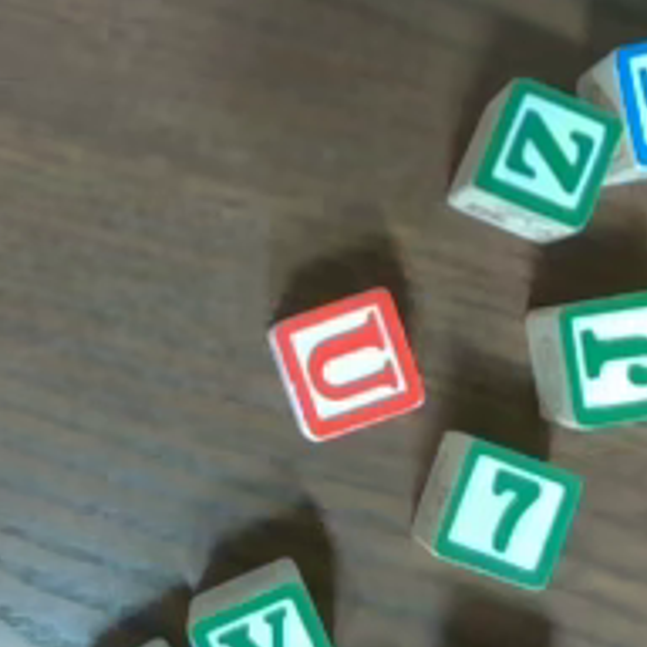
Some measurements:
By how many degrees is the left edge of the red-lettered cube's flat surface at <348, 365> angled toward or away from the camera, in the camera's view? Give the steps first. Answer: Normal (right, down, forward): [0.08, -0.04, -1.00]
Result: 6° toward.
